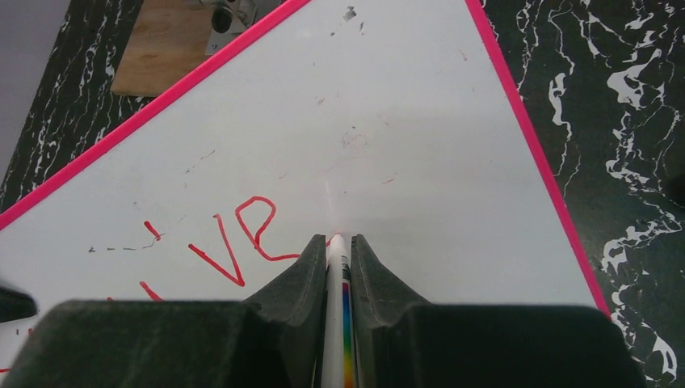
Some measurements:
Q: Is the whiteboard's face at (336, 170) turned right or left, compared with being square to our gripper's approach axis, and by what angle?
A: 3° right.
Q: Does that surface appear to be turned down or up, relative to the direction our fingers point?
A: Up.
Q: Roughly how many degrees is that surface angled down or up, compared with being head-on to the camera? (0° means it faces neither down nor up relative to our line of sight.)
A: 17° down.
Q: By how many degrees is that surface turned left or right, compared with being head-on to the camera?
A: 2° right.
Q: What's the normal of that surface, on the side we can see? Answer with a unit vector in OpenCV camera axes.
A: (0.06, 0.36, -0.93)
